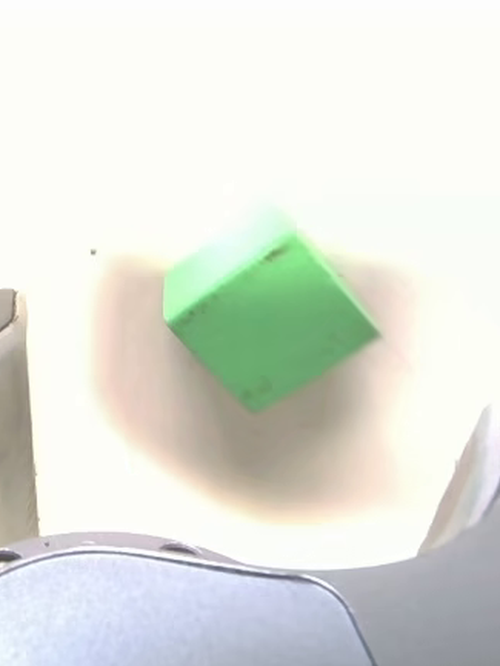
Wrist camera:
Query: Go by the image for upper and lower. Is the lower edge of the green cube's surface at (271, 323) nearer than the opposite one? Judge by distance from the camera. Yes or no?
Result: no
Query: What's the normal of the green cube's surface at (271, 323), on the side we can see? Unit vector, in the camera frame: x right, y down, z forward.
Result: [0.10, 0.45, -0.89]
